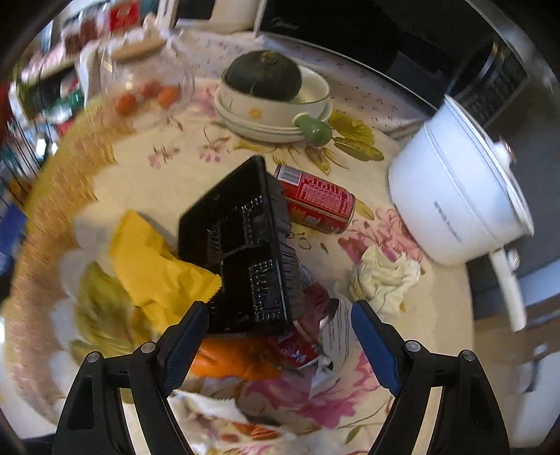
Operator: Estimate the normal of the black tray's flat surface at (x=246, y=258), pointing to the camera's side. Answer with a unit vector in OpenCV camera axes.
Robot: [-0.63, -0.16, -0.76]
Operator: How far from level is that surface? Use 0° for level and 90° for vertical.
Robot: 55 deg
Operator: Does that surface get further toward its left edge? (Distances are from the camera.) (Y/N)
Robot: Y
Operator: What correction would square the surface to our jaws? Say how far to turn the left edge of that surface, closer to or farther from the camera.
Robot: Turn it 39 deg closer to the camera
